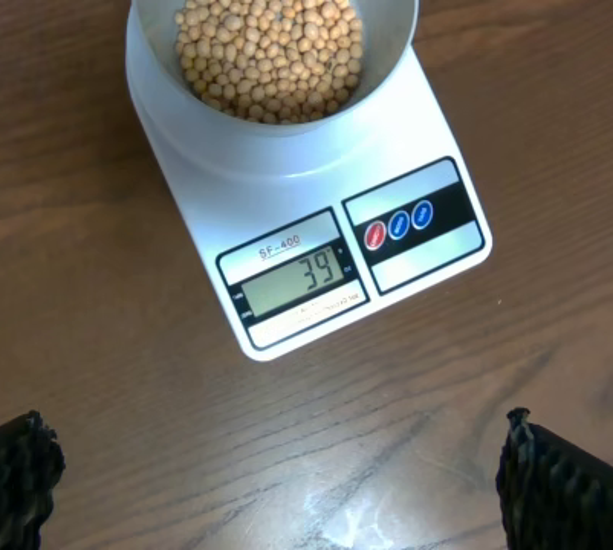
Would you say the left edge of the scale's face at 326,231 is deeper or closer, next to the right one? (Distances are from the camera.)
Closer.
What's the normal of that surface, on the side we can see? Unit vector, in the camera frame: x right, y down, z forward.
x=0.18, y=0.03, z=-0.98
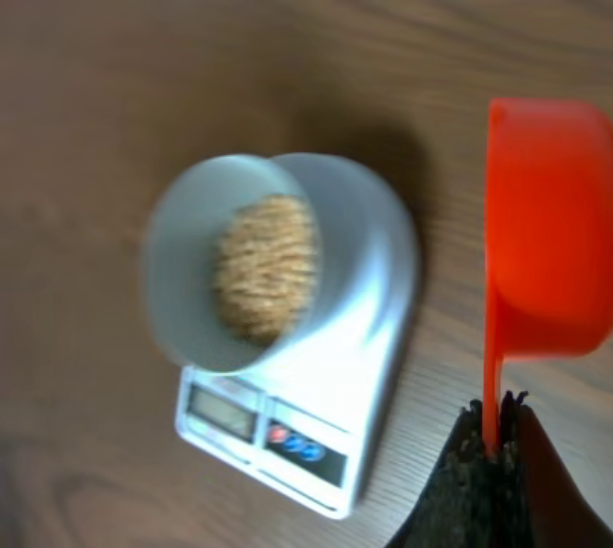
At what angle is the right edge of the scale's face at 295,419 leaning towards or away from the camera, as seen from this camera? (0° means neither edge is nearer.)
Towards the camera by 41 degrees.
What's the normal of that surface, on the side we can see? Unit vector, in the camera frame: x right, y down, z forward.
x=-0.63, y=0.02, z=-0.77
